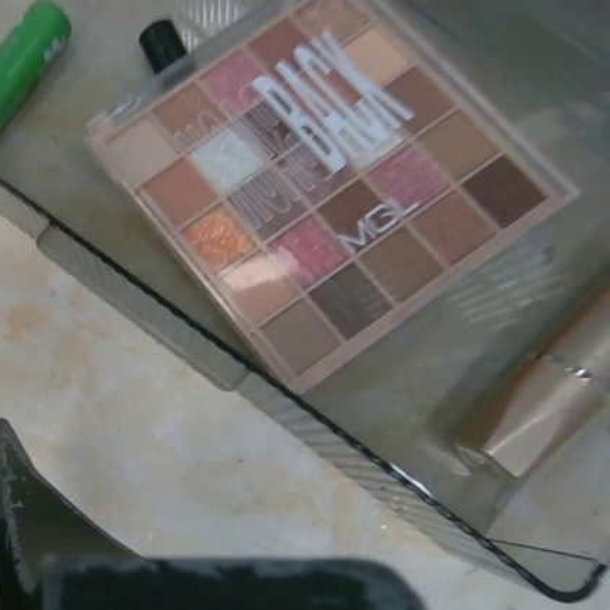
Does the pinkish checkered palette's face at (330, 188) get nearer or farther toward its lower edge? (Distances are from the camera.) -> nearer
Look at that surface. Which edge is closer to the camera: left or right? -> left
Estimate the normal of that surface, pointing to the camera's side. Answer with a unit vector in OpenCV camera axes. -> x=0.32, y=-0.22, z=-0.92
